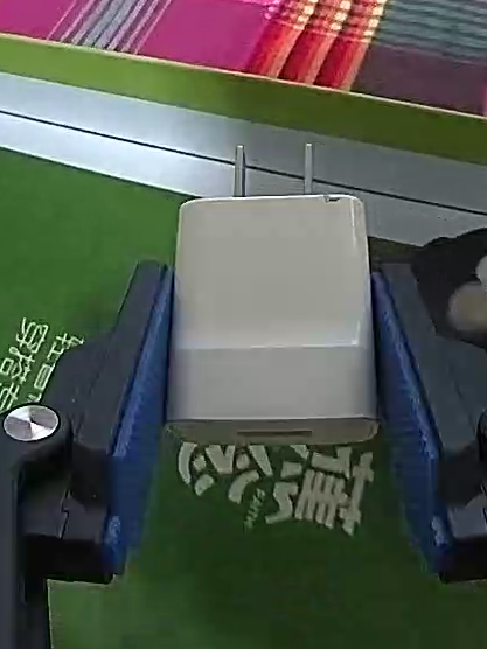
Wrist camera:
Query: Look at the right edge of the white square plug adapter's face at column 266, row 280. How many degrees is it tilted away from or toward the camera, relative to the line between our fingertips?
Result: toward by 6 deg
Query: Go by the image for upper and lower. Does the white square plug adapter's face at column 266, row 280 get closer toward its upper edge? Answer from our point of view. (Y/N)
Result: N
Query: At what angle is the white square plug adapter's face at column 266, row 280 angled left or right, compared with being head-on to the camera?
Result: left by 6 deg
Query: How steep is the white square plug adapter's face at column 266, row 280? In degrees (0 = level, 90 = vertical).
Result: 1 deg
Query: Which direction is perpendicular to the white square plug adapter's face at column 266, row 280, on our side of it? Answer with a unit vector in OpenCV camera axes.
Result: [-0.13, -0.34, -0.93]
